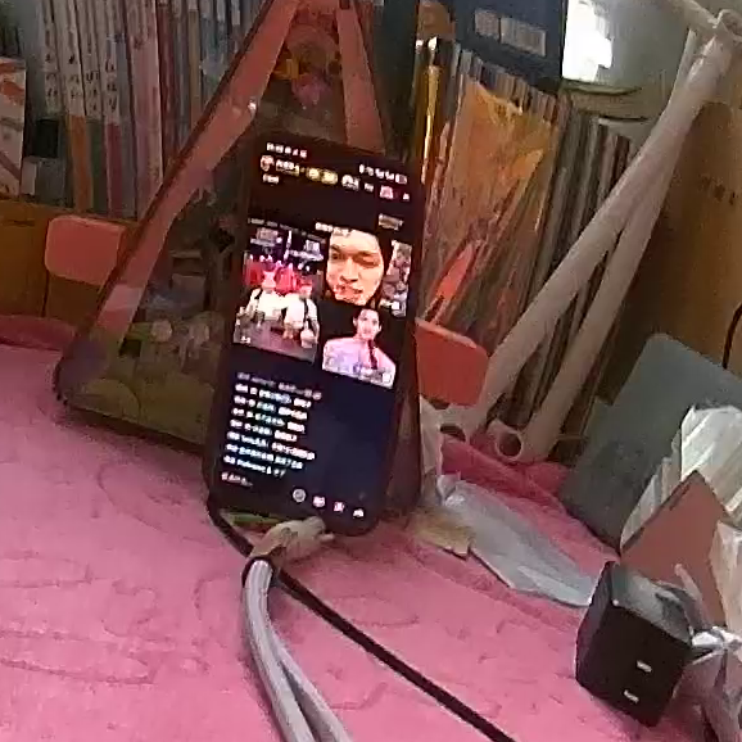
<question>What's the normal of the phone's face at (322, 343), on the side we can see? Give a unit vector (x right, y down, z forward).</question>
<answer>x=0.15, y=-0.13, z=-0.98</answer>
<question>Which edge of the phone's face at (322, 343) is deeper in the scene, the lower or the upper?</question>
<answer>Upper.</answer>
